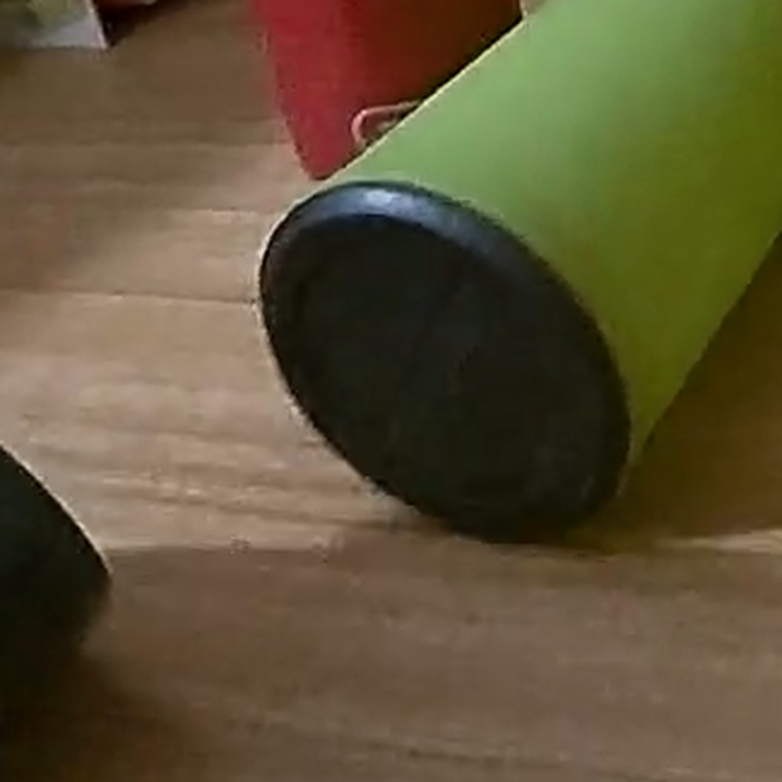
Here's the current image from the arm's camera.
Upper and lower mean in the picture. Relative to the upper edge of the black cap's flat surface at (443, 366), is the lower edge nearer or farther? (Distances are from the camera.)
Farther
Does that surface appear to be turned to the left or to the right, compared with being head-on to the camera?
Left
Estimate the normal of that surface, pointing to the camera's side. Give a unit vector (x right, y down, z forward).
[-0.50, 0.57, -0.65]
